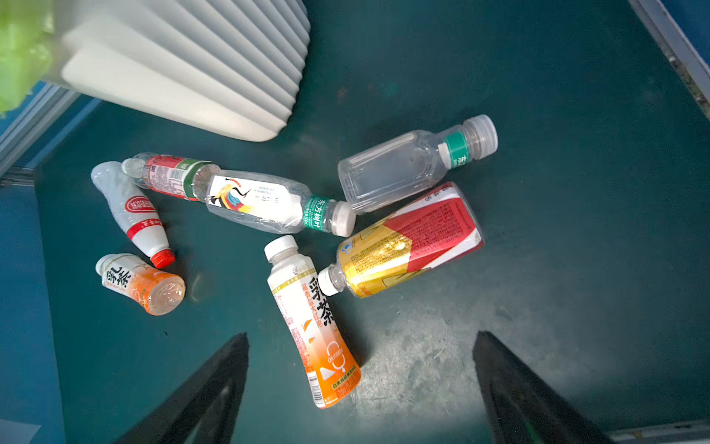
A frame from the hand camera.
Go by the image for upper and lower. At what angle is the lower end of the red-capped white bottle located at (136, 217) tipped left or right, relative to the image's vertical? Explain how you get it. Ends: lower (168, 265); upper (101, 163)
Result: Right by 33 deg.
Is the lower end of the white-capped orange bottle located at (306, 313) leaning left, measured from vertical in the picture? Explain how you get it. Ends: lower (339, 401); upper (278, 238)
Result: No.
